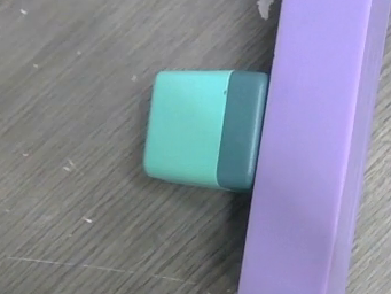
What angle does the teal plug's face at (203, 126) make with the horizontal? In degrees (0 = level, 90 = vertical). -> 28 deg
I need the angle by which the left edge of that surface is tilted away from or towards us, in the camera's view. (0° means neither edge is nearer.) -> 27 deg away
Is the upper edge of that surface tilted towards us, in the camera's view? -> no
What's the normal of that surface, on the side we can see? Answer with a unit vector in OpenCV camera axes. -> x=-0.46, y=-0.16, z=-0.87
